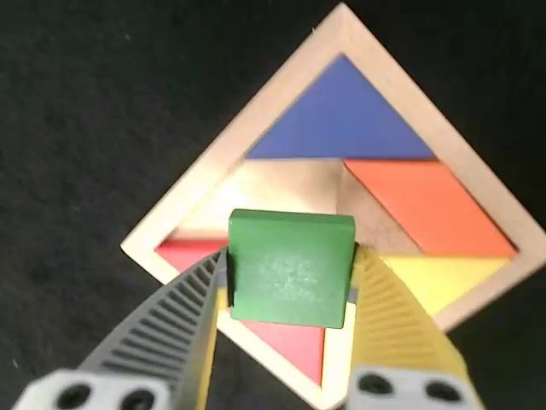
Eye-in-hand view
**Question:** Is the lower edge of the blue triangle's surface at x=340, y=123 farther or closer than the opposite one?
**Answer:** Farther

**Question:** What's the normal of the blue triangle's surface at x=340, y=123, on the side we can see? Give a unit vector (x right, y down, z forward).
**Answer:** x=-0.04, y=0.41, z=-0.91

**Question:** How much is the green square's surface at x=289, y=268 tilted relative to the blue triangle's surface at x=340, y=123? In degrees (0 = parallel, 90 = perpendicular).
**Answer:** 4 degrees

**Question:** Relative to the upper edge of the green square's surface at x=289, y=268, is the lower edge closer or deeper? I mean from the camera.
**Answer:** Deeper

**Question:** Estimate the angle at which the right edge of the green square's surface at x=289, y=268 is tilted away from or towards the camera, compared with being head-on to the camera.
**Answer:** 3 degrees towards the camera

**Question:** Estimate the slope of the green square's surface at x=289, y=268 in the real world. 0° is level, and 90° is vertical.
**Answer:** 3 degrees

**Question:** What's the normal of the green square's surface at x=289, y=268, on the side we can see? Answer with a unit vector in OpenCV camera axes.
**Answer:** x=-0.09, y=0.36, z=-0.93

